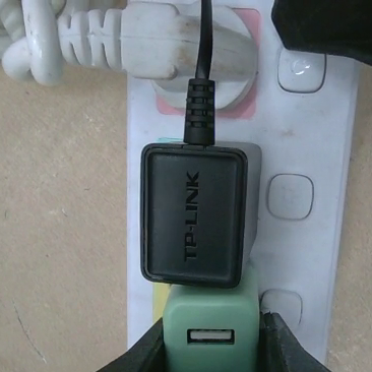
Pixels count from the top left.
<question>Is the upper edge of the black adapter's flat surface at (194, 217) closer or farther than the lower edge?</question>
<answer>Closer.</answer>
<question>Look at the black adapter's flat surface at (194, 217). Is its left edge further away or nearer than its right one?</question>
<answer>Further away.</answer>
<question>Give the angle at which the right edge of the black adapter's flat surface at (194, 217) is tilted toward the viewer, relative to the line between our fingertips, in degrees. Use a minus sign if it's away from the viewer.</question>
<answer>5</answer>
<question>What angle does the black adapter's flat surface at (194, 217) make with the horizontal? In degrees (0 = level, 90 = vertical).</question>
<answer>3 deg.</answer>
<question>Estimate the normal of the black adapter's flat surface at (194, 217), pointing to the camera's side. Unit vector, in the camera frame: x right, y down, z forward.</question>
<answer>(-0.21, 0.09, -0.97)</answer>
